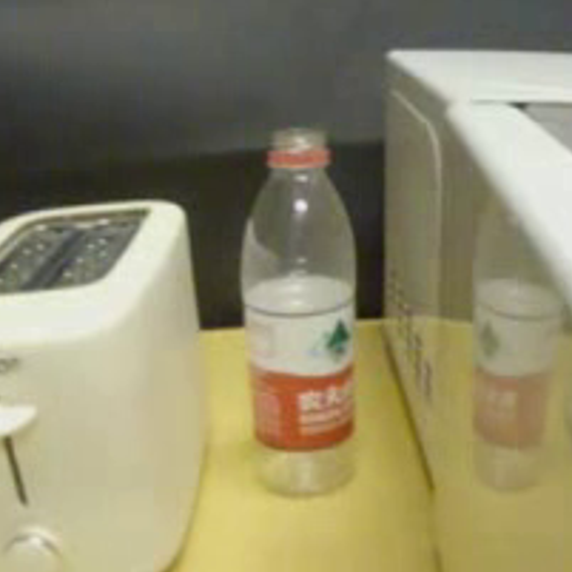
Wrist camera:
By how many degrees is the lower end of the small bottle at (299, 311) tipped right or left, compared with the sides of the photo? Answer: 2 deg right.
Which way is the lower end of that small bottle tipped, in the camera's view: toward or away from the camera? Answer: Away from the camera.
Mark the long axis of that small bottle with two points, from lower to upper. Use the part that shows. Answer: (310, 494) and (294, 129)
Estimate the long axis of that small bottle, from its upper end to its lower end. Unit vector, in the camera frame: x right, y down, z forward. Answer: [0.05, 0.99, 0.14]
